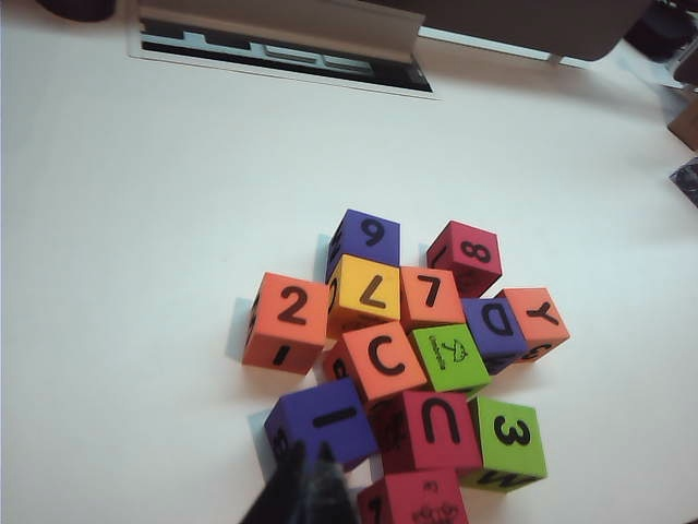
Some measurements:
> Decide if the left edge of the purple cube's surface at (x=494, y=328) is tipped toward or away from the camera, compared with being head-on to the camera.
Toward.
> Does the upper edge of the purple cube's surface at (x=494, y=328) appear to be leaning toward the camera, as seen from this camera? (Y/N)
N
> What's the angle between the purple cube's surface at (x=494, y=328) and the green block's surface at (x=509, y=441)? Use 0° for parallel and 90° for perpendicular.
0°.
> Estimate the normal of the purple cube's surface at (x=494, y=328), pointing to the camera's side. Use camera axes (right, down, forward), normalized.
[0.34, -0.57, -0.75]
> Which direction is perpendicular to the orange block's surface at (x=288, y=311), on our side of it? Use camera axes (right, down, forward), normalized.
[0.32, -0.57, -0.75]
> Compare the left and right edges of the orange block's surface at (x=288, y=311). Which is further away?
Right.
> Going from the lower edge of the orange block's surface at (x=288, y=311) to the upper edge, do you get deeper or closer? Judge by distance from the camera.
Deeper.
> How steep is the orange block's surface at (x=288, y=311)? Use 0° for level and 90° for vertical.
1°.
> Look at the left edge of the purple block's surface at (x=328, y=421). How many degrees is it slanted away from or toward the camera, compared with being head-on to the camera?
18° toward.
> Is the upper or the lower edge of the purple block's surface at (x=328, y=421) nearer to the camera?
Lower.
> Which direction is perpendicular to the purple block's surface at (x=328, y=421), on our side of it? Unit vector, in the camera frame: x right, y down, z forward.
[0.33, -0.57, -0.75]
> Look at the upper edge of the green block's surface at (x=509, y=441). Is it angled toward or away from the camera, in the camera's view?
Away.
